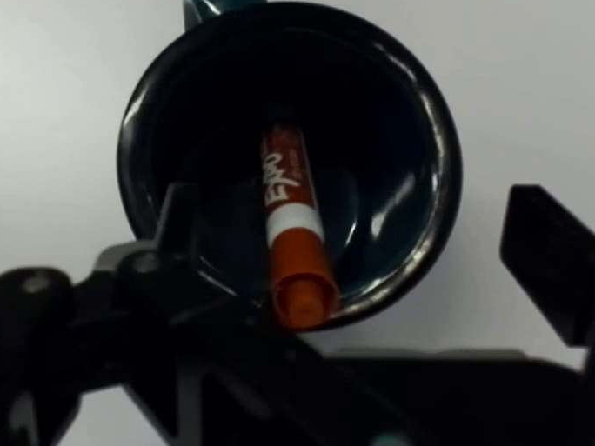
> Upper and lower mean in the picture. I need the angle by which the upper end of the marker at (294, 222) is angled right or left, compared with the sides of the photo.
9° left.
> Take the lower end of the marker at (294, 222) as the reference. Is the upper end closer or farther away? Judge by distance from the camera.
Farther away.
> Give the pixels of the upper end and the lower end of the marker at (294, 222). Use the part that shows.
(279, 121) and (310, 328)
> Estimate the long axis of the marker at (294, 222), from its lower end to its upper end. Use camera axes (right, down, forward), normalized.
[-0.09, -0.57, 0.82]
